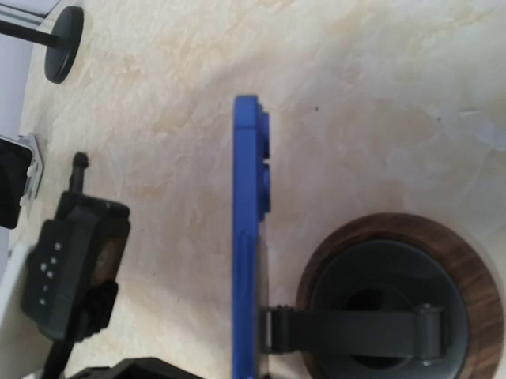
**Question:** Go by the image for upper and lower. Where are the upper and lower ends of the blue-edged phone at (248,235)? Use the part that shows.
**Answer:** (250,95) and (247,378)

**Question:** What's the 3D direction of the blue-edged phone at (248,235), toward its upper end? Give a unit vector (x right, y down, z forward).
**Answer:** (0.01, -0.98, 0.21)

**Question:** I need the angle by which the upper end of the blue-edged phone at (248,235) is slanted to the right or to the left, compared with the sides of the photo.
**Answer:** To the right by 1°

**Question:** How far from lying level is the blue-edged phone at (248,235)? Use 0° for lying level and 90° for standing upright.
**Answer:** 3°

